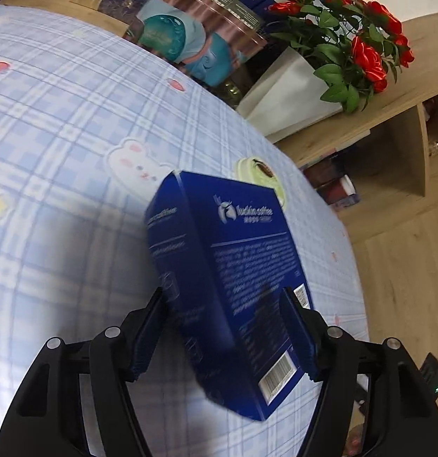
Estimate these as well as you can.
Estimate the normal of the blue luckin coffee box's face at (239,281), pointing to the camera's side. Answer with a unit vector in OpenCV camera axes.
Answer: (0.69, -0.36, -0.63)
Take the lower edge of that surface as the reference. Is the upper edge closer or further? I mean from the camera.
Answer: Further
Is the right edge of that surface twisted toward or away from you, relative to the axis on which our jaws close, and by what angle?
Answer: 43° away from me
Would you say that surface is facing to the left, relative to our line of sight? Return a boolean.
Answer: False
